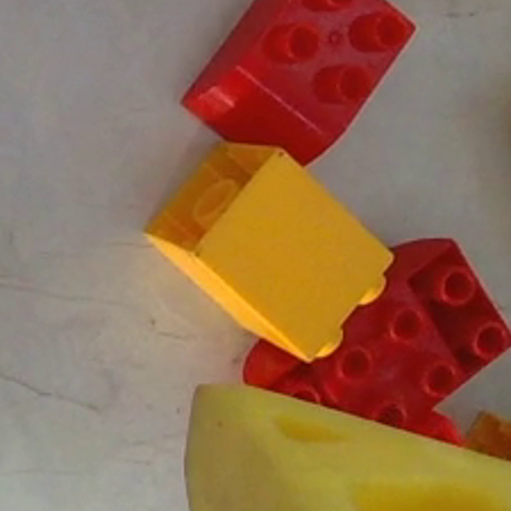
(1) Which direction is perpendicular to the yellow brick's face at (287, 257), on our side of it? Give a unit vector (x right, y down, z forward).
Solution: (0.44, 0.16, -0.88)
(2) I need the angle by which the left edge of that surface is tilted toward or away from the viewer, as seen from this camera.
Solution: 28 deg toward
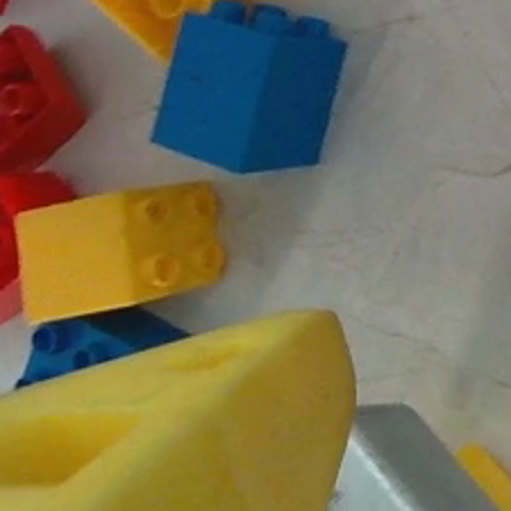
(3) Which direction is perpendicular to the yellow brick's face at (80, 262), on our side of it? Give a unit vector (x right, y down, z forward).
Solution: (-0.65, 0.15, -0.74)
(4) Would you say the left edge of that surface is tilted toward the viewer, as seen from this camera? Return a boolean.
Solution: false
